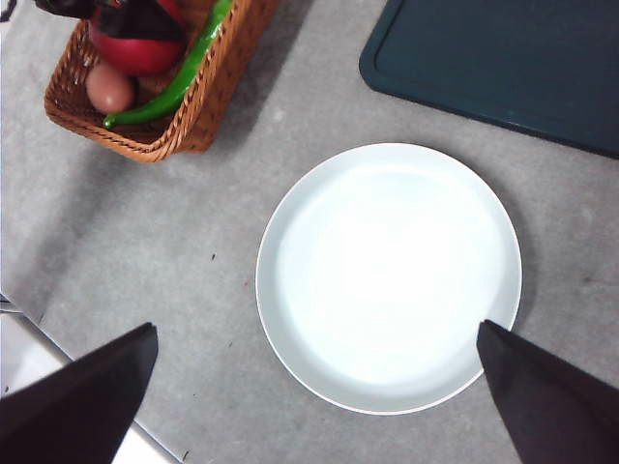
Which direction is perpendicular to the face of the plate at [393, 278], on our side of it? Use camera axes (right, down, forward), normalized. x=-0.42, y=-0.22, z=-0.88
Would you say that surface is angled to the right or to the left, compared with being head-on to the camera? Left.
